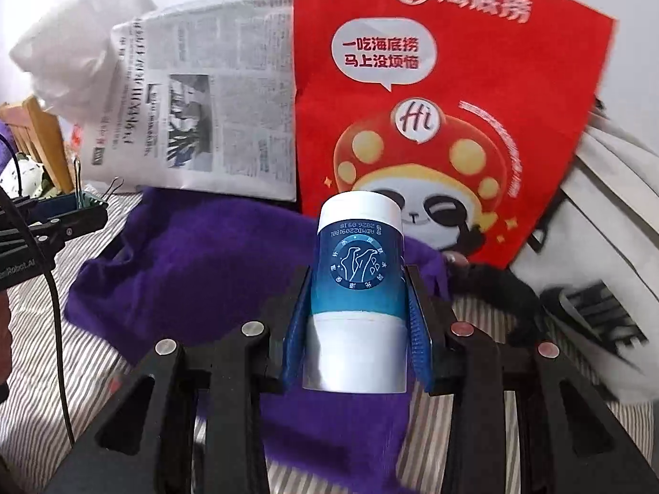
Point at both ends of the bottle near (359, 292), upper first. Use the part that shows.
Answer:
(367, 191) and (350, 392)
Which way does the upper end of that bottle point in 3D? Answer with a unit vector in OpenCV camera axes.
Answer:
[0.12, -0.92, 0.38]
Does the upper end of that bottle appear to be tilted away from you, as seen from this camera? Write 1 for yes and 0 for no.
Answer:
1
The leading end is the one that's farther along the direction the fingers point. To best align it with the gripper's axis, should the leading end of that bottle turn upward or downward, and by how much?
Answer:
Turn it downward by 43 degrees.
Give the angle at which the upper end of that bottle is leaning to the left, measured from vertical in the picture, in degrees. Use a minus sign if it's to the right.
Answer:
-5
